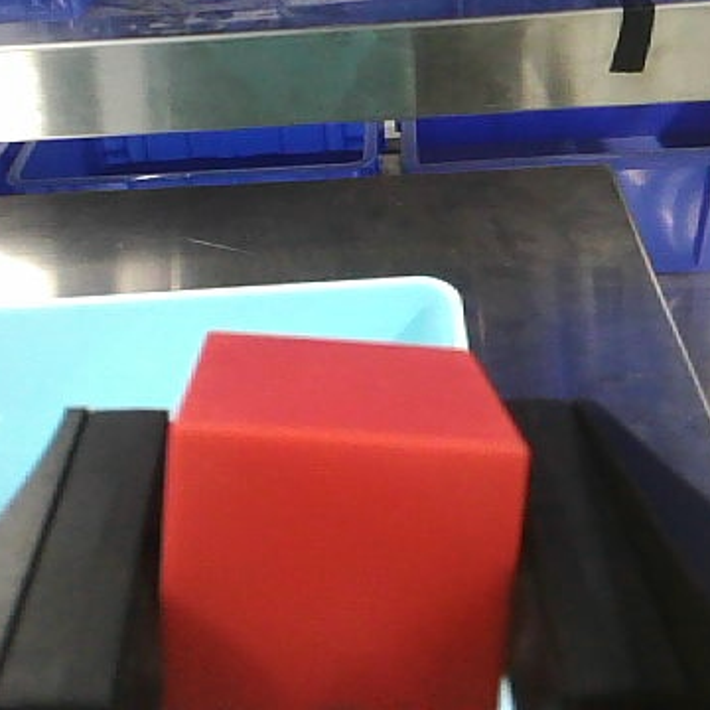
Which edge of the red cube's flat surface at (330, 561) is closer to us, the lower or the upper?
the upper edge
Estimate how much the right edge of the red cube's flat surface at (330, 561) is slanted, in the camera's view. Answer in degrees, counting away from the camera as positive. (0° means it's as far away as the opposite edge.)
3
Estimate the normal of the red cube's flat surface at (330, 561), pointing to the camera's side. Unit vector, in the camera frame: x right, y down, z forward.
x=0.07, y=0.40, z=-0.91
